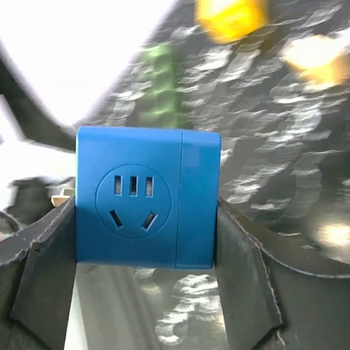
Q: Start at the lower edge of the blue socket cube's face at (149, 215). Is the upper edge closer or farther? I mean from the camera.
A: closer
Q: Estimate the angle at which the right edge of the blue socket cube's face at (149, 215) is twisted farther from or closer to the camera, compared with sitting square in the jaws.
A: 2 deg closer to the camera
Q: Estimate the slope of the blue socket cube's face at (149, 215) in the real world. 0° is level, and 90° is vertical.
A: 52 deg
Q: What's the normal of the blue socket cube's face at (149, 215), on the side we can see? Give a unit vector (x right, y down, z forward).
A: [0.05, 0.07, -1.00]
